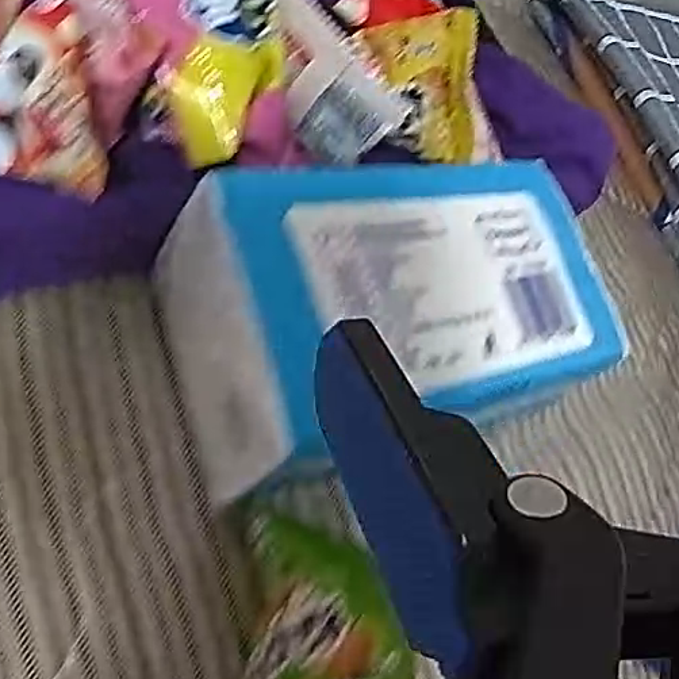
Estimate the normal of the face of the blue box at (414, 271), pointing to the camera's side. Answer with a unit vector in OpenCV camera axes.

(0.49, -0.40, -0.77)

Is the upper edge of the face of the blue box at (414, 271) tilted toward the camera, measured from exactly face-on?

No.

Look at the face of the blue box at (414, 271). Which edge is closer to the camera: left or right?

Left.

